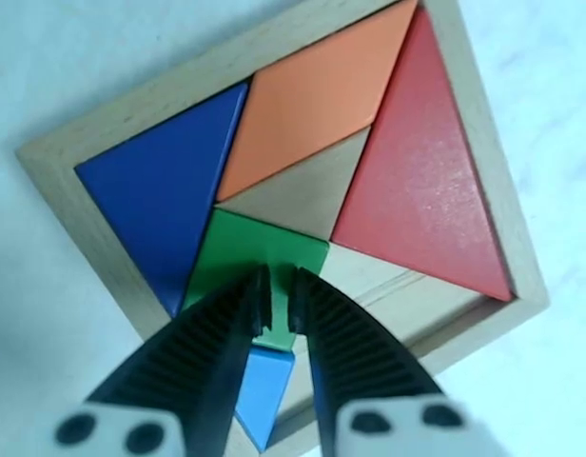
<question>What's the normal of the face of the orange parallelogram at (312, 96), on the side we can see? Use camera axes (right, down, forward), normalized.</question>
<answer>x=0.22, y=0.21, z=-0.95</answer>
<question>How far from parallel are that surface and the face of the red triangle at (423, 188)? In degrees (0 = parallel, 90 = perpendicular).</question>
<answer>1 deg</answer>
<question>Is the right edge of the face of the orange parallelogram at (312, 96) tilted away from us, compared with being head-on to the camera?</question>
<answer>yes</answer>
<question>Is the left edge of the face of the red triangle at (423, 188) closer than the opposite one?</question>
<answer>yes</answer>
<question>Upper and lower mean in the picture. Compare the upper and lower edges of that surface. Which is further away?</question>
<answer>lower</answer>
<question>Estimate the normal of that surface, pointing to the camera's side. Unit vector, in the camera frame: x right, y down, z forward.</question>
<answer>x=0.23, y=0.22, z=-0.95</answer>
